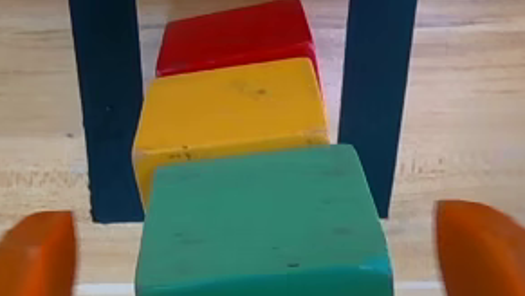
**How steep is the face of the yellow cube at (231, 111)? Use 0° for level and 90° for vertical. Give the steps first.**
Normal (right, down, forward): x=-0.12, y=-0.86, z=-0.50
Up: x=0.05, y=0.45, z=-0.89
Result: 87°.

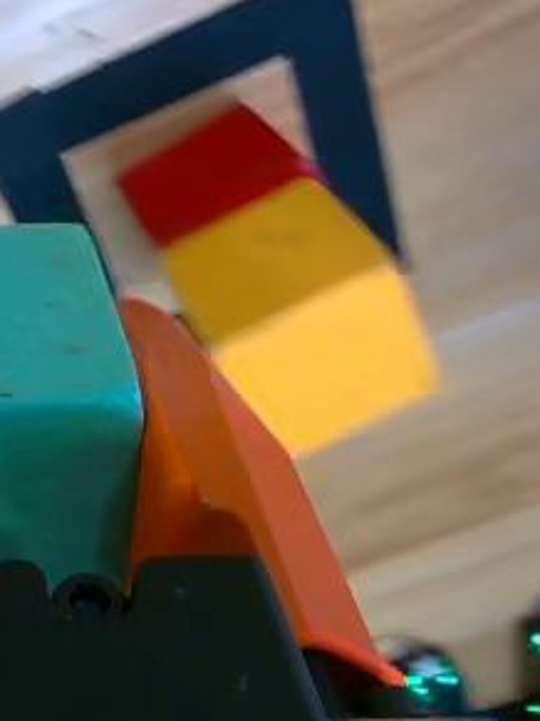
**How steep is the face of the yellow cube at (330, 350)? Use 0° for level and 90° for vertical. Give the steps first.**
Normal (right, down, forward): x=0.37, y=0.55, z=-0.75
Up: x=0.37, y=0.56, z=-0.74
Result: 1°.

